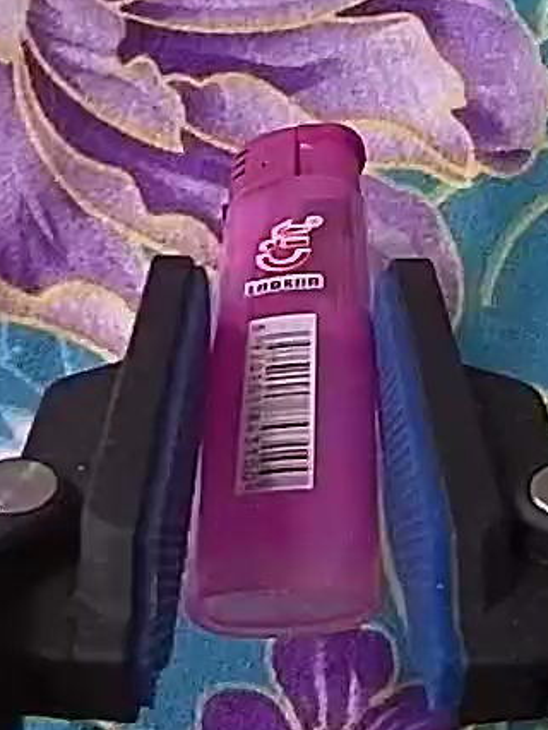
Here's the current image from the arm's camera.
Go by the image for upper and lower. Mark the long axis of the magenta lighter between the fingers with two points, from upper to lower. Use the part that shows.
(296,123) and (281,636)

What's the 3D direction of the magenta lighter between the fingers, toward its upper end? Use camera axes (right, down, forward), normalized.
(0.03, -0.82, 0.57)

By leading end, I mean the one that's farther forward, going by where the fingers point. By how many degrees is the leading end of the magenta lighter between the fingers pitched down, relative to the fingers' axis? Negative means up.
-20

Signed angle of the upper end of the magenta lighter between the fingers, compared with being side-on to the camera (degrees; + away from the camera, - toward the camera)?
37

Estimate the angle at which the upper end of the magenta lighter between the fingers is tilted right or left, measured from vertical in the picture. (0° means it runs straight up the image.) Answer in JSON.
{"direction": "right", "degrees": 2}

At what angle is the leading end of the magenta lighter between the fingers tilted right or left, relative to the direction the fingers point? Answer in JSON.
{"direction": "right", "degrees": 2}

